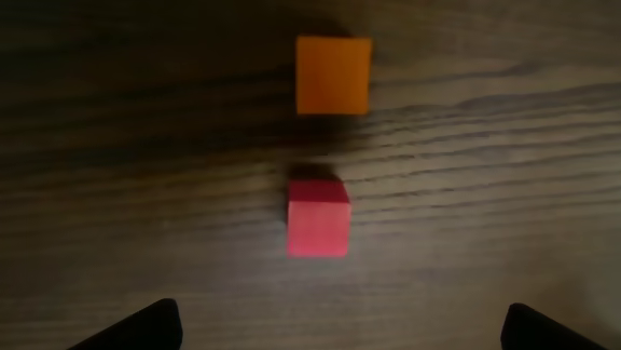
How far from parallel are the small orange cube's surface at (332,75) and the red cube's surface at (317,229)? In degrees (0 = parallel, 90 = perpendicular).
3°
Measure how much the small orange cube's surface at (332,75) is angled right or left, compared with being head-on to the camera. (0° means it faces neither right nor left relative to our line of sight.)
Right by 7°
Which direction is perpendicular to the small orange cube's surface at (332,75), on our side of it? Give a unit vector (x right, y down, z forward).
[0.06, 0.36, -0.93]
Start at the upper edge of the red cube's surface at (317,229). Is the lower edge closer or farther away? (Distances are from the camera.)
Farther away
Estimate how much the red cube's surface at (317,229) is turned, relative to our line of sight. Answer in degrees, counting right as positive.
5
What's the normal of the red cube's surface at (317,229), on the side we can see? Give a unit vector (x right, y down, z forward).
[0.05, 0.32, -0.95]
